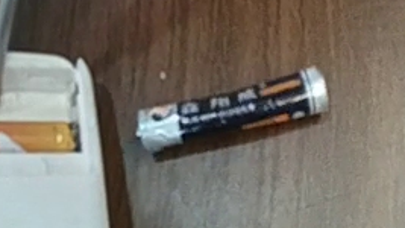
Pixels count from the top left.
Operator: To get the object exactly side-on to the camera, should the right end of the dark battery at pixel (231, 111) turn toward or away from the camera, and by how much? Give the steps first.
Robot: Ends: right (327, 89); left (136, 130)
Axis, left to right (right, down, forward): [0.98, -0.19, 0.04]
Result: turn it toward the camera by 6°
